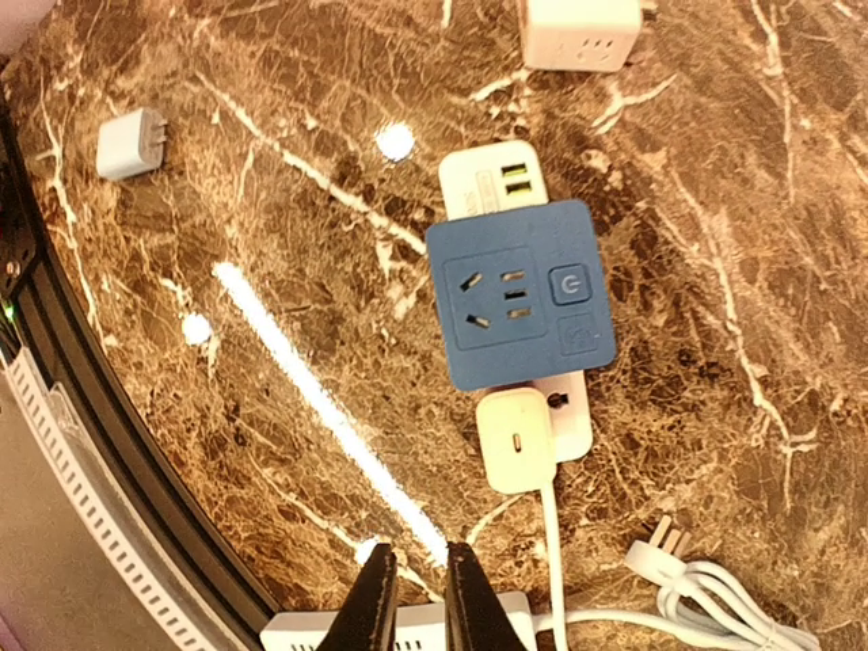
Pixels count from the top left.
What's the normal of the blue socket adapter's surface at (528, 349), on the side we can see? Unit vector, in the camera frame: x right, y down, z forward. [-0.10, -0.01, -1.00]
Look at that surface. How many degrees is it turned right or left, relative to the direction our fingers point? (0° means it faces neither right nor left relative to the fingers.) 8° left.
